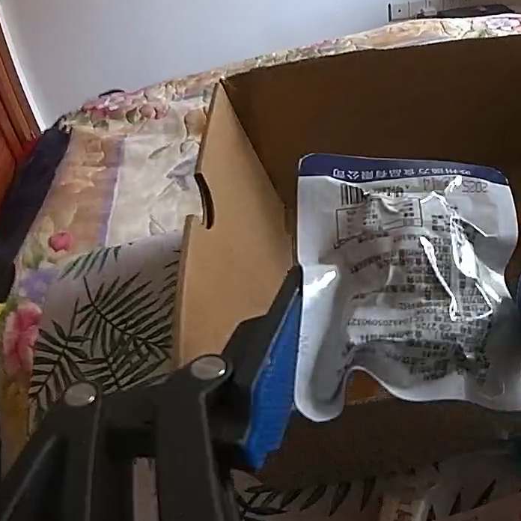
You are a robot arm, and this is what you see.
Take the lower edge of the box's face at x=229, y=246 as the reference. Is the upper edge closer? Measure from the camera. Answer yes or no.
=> no
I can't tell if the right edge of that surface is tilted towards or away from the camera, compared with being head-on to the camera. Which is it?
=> away
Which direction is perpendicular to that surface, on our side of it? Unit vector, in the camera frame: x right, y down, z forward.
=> x=0.91, y=-0.28, z=-0.31
